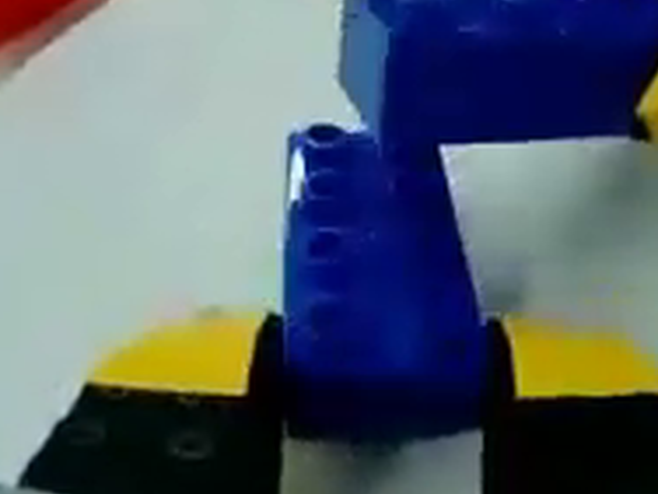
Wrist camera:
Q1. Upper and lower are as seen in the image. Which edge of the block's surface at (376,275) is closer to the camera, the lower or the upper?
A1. the lower edge

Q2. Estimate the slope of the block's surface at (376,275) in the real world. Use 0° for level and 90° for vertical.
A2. 8°

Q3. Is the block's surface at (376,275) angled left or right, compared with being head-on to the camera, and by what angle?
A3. 1° left

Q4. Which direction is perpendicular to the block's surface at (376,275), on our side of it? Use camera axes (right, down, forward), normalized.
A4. [-0.05, -0.71, -0.70]

